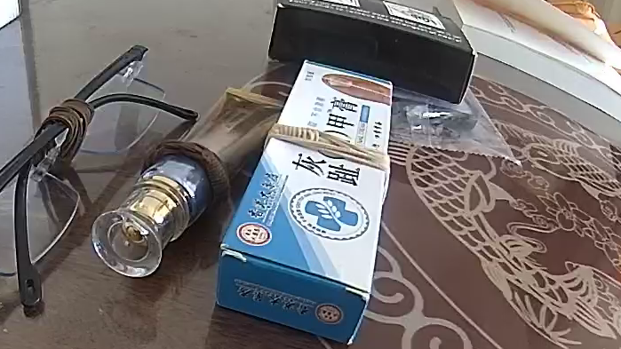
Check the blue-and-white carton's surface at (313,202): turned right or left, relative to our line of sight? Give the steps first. Normal (right, down, forward): x=0.19, y=-0.82, z=-0.54
Result: Right.
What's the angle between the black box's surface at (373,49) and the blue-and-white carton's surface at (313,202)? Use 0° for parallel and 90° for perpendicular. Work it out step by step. Normal (right, down, forward): x=0.00, y=0.42, z=-0.91
Other normal: x=0.19, y=-0.82, z=-0.54
Result: 81 degrees.
